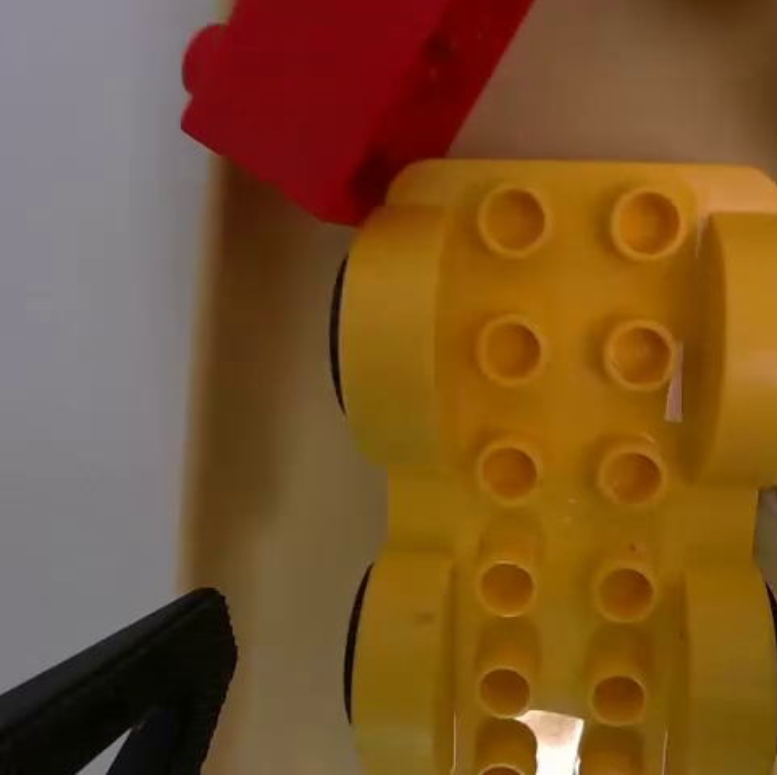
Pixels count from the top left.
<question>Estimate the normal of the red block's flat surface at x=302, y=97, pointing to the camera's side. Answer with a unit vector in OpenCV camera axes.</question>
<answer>x=-0.32, y=0.19, z=-0.93</answer>
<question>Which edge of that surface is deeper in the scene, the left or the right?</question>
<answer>the left edge</answer>
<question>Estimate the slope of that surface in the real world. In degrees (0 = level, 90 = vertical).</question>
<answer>2°</answer>
